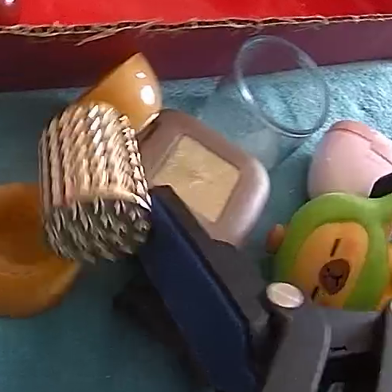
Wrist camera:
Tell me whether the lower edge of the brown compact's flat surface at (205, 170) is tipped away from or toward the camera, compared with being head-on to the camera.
toward the camera
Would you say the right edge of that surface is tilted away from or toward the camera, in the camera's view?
away from the camera
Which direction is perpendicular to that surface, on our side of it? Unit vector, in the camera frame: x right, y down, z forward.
(0.42, -0.48, -0.77)
